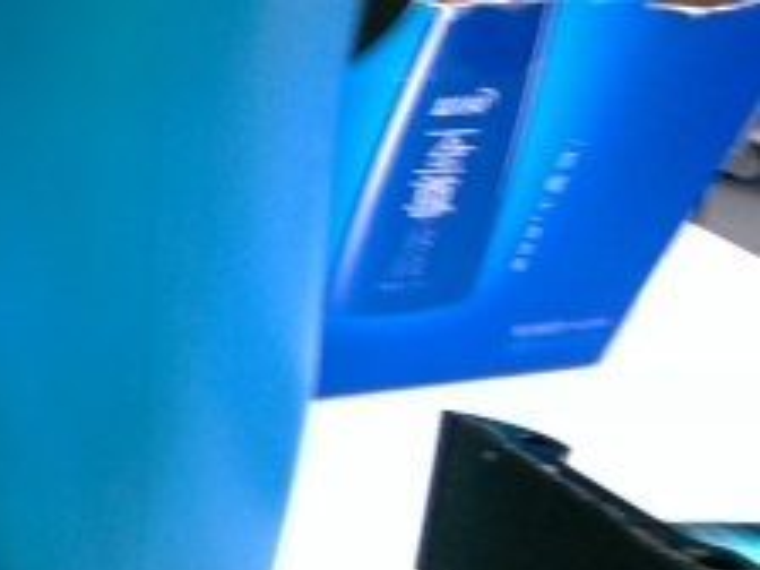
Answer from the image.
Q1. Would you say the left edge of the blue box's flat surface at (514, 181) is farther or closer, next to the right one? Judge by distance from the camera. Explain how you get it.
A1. Normal (right, down, forward): (0.47, 0.53, -0.71)
Result: closer

